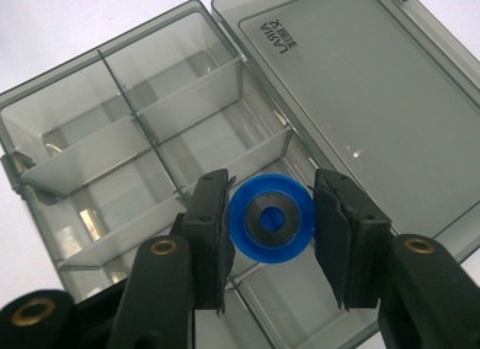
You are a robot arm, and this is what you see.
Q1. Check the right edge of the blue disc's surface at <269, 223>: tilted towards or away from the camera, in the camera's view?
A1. Away

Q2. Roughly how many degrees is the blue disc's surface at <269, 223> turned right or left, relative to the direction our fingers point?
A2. 9° right

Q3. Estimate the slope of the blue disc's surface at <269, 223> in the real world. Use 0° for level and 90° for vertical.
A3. 10°

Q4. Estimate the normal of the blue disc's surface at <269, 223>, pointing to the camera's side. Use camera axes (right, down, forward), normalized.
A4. [0.14, -0.23, -0.96]

